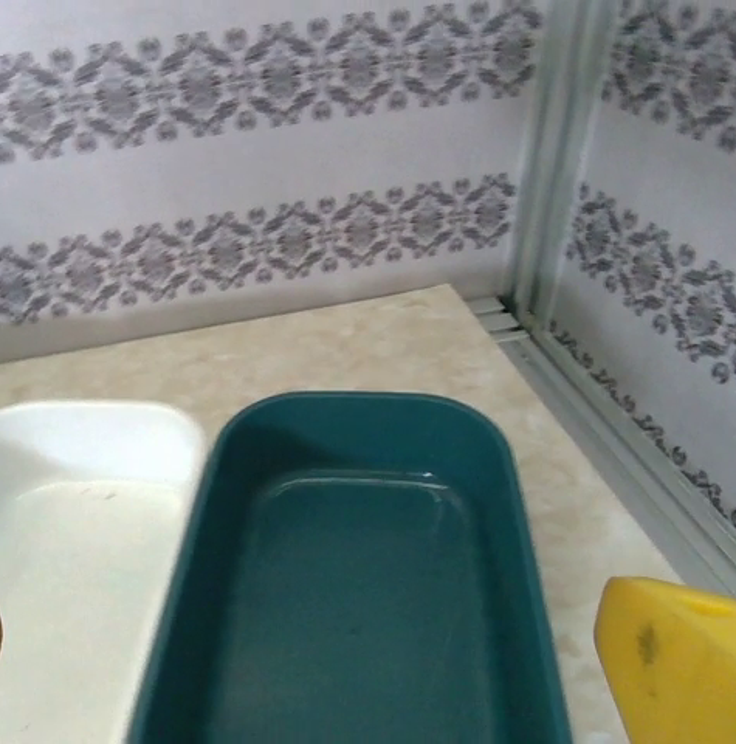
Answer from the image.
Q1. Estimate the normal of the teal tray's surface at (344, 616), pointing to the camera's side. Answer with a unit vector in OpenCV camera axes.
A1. [0.01, -0.78, -0.63]

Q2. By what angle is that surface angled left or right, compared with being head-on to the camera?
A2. left by 1 degree

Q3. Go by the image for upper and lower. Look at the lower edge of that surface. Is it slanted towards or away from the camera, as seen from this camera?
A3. towards

